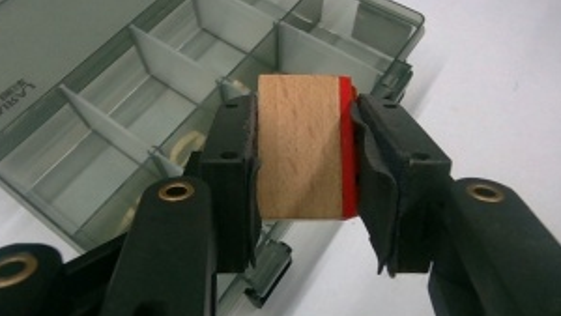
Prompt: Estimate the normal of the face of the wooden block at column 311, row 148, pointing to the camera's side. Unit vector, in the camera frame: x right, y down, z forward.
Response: (0.05, -0.17, -0.98)

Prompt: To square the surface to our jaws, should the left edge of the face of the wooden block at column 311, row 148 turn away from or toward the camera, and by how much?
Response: Turn it 3 deg away from the camera

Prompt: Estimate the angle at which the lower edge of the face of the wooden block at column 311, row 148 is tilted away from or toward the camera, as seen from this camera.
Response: 11 deg toward the camera

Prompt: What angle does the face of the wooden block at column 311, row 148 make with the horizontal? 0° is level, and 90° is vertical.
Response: 18 deg

